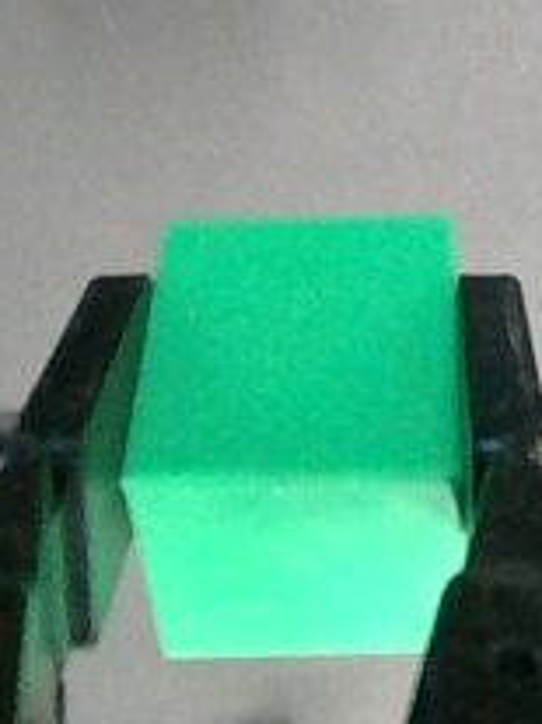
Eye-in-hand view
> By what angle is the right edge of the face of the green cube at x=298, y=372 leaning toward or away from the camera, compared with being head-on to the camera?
Toward by 3°
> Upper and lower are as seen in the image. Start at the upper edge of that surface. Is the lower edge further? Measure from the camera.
No
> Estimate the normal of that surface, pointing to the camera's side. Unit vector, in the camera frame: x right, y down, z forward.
[-0.05, -0.60, -0.80]
